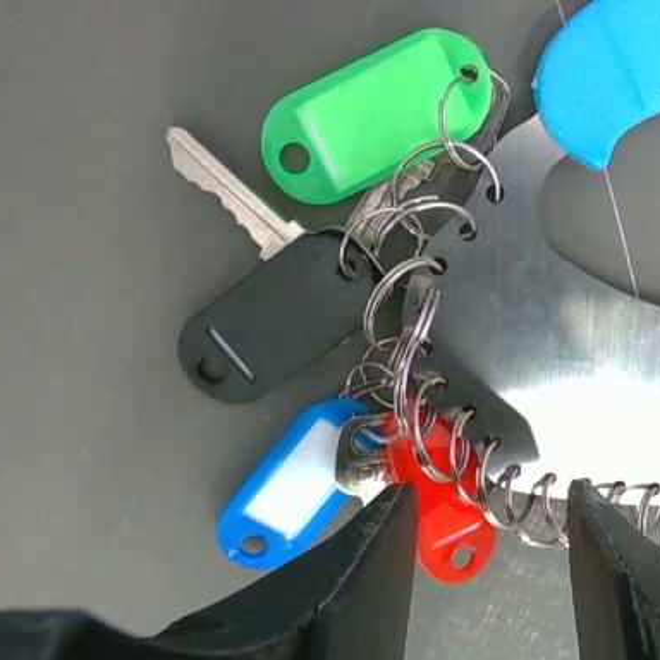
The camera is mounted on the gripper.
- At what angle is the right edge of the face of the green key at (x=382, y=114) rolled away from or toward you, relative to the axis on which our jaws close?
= 11° away.
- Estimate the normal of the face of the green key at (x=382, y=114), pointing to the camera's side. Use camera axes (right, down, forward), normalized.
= x=-0.04, y=0.24, z=-0.97
